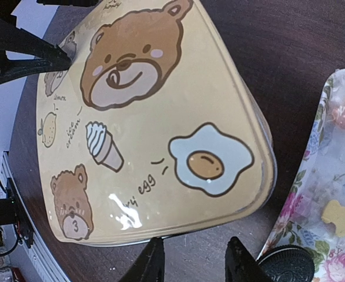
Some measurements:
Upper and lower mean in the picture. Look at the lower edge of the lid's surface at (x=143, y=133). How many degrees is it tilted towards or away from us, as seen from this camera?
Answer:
towards us by 8°
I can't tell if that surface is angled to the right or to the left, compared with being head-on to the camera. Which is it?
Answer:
to the left
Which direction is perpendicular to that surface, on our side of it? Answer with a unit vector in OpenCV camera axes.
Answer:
x=-0.49, y=-0.08, z=-0.87
